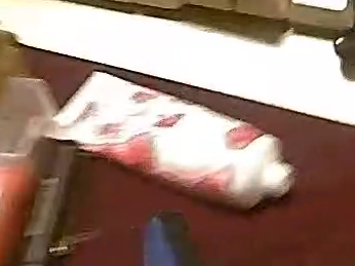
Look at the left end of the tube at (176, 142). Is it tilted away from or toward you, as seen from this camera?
Away.
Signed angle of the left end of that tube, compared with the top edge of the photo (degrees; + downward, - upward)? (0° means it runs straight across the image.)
-22
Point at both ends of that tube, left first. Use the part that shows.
(59, 95) and (292, 188)
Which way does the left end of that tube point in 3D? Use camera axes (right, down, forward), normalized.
[-0.75, -0.29, 0.60]
